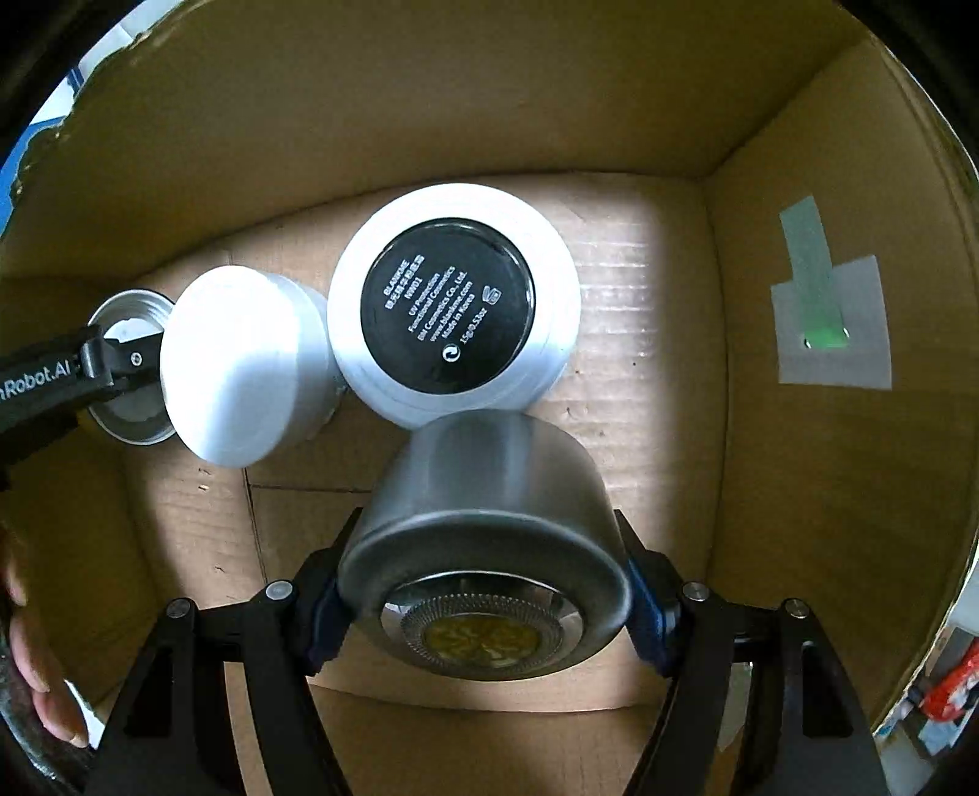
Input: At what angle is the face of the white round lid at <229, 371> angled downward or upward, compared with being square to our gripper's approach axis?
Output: upward by 3°
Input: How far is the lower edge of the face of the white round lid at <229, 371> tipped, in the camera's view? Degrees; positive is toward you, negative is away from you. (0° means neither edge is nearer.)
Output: -8
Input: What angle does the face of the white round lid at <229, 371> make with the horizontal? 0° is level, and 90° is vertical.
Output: 4°
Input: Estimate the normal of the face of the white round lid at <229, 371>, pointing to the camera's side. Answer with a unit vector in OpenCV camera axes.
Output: [-0.04, 0.16, -0.99]
